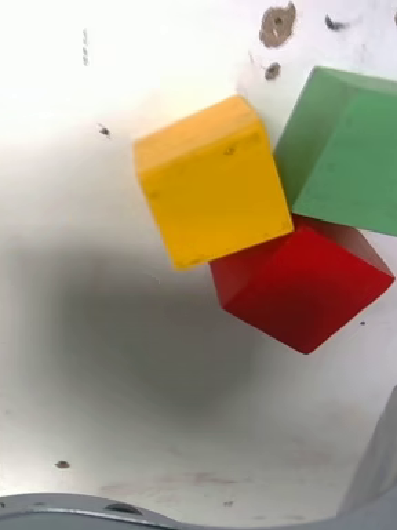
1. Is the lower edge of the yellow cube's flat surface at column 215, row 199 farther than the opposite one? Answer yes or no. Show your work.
Normal (right, down, forward): [0.13, 0.45, -0.88]
Result: Yes.
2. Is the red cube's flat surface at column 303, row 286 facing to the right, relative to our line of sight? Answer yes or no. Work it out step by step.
Normal (right, down, forward): [0.14, 0.47, -0.87]
Result: Yes.
